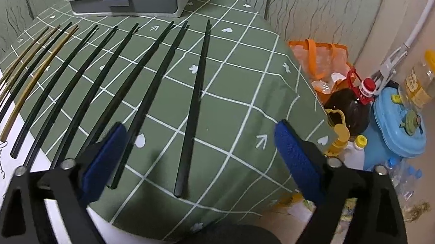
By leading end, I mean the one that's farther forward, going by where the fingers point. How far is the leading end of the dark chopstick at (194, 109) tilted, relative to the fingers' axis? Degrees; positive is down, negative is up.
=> -29
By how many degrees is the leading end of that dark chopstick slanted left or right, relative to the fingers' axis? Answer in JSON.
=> {"direction": "right", "degrees": 8}
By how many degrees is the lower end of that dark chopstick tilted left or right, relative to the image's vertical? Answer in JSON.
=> {"direction": "left", "degrees": 10}
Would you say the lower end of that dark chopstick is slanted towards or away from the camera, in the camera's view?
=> Towards
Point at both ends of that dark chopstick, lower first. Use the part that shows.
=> (179, 197) and (209, 20)
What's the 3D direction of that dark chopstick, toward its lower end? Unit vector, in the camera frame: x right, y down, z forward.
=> x=-0.06, y=0.85, z=-0.53
